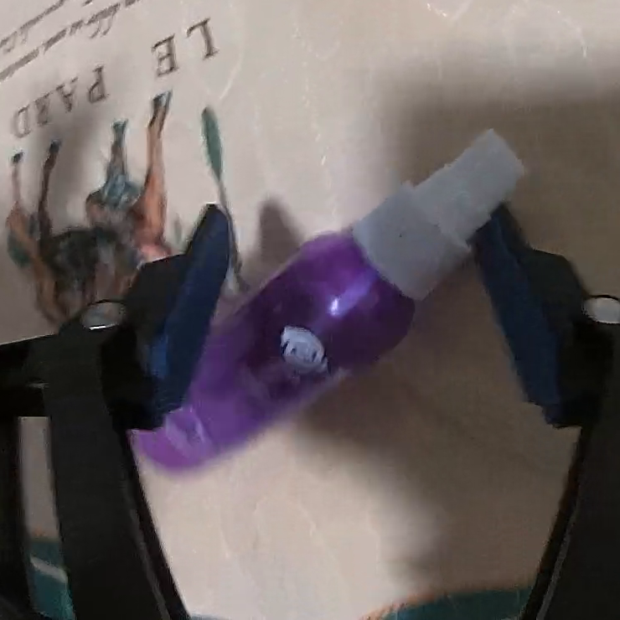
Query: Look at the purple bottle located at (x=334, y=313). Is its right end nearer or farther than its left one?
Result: nearer
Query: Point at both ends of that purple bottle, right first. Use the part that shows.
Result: (x=506, y=143) and (x=148, y=463)
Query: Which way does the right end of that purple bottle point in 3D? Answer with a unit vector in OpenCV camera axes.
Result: (0.70, -0.65, -0.30)
